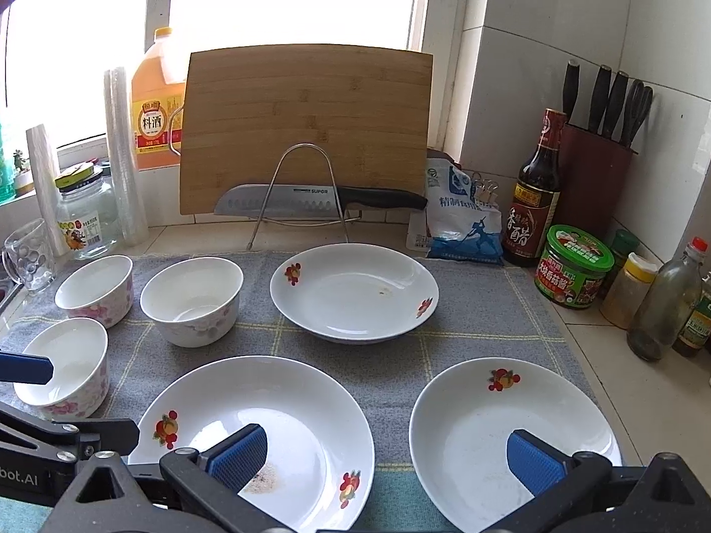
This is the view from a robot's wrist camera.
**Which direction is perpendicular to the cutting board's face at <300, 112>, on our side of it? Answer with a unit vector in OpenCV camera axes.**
x=0.10, y=0.21, z=-0.97

